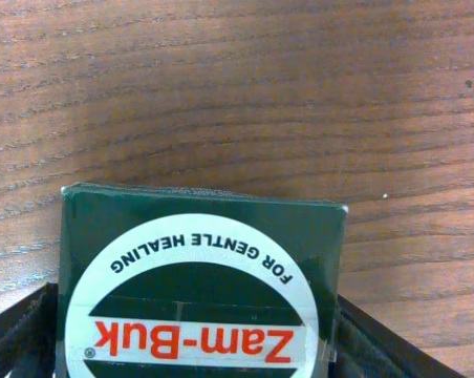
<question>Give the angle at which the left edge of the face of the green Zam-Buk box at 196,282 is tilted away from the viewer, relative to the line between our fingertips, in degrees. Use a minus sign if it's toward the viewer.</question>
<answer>-3</answer>
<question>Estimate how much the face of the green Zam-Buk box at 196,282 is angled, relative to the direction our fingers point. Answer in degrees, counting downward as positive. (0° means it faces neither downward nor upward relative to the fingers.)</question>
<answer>-24</answer>
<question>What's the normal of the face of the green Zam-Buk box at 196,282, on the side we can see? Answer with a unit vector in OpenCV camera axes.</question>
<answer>x=0.19, y=0.02, z=-0.98</answer>
